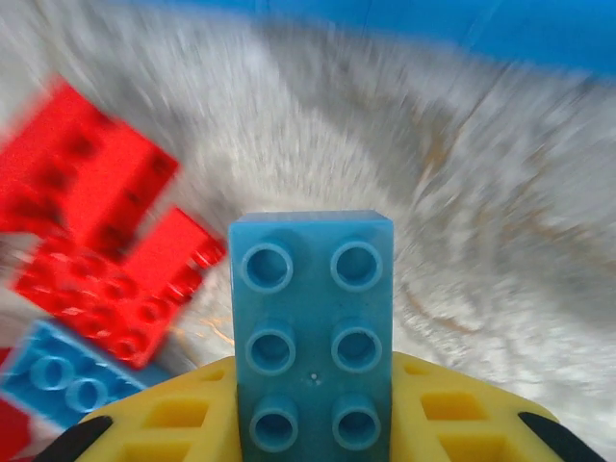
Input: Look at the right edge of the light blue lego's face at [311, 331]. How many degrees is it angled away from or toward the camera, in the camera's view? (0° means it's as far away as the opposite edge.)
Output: Away by 2°.
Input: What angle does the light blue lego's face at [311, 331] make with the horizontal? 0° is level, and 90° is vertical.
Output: 8°.
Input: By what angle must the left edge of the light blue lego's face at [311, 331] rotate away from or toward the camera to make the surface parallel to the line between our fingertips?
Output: Turn it away from the camera by 1°.
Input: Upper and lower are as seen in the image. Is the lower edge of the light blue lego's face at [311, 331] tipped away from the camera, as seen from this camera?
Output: Yes.
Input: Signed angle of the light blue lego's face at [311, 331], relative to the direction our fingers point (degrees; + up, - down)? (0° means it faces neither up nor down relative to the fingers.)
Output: 20
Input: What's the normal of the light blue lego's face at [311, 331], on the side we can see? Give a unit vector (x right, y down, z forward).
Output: [0.02, 0.08, -1.00]
